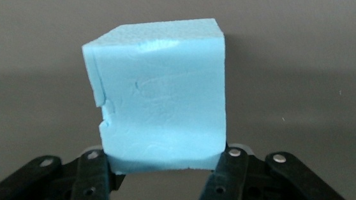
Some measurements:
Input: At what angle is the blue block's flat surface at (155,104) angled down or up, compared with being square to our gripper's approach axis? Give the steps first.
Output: Normal (right, down, forward): (0.03, 0.45, -0.89)
Fingers: (0.04, -0.28, 0.96)
Result: 10 degrees down.
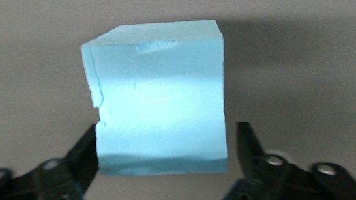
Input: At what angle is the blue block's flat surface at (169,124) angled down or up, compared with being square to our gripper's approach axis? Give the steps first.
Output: Normal (right, down, forward): (-0.08, 0.40, -0.91)
Fingers: (0.04, -0.29, 0.96)
Result: 7 degrees down.
